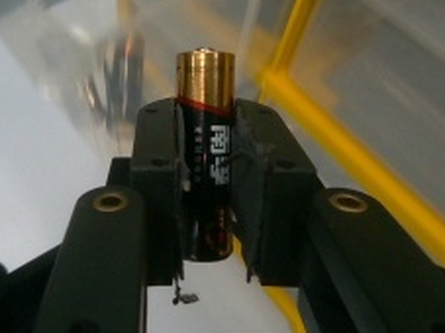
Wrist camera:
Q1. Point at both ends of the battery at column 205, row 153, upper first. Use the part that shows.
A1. column 204, row 49 and column 206, row 261

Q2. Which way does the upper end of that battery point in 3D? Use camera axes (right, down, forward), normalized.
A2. x=0.00, y=-0.99, z=-0.15

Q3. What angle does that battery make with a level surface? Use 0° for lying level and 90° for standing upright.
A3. 34°.

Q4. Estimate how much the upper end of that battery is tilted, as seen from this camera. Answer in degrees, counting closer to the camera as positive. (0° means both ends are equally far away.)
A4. 7

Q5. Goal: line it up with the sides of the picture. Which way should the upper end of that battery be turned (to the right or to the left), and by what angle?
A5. Turn it right by 1°.

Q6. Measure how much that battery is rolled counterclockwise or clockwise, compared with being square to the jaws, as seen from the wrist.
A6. CCW by 1°.

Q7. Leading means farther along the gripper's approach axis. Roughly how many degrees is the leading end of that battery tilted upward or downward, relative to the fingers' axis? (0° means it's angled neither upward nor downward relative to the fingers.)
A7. Up by 74°.

